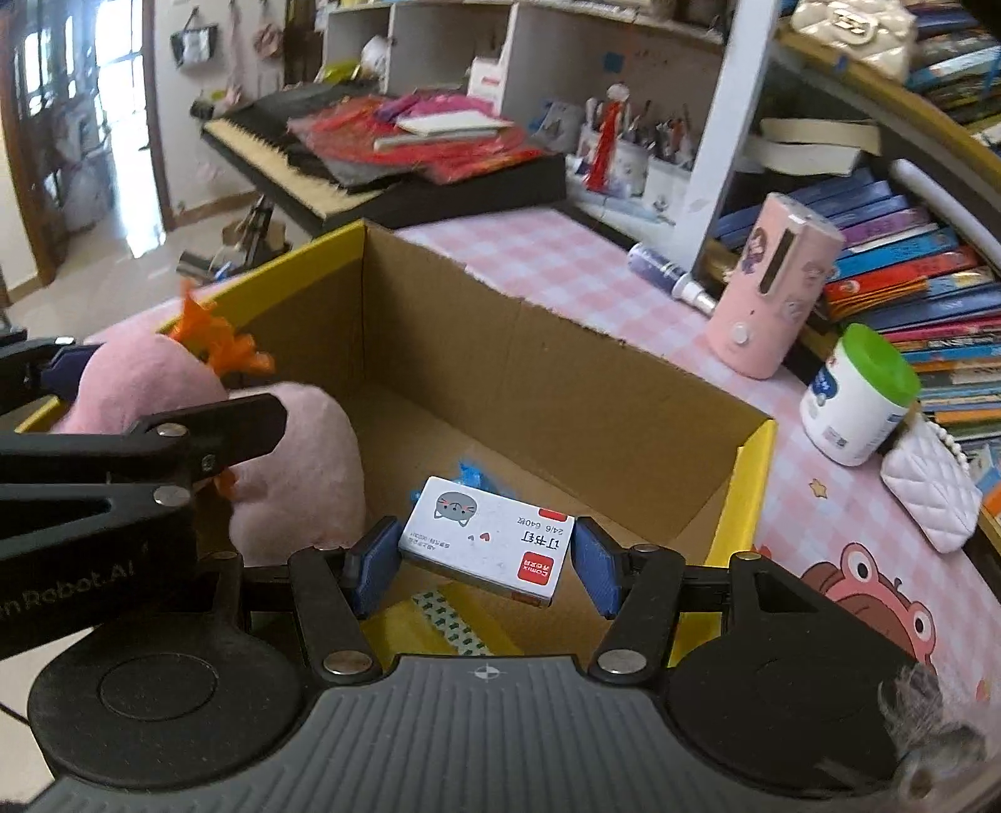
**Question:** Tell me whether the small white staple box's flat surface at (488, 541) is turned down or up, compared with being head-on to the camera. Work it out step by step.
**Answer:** Normal (right, down, forward): (0.09, -0.72, -0.69)
Result: up

